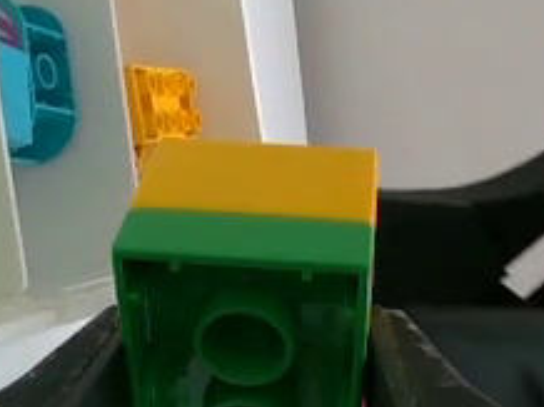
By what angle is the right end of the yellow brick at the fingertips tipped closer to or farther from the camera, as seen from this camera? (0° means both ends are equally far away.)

closer to the camera by 5°

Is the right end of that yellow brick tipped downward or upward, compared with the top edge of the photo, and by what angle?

downward by 3°

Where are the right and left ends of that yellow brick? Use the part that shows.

(377, 185) and (134, 173)

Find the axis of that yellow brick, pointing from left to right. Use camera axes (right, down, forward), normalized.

(1.00, 0.05, -0.07)

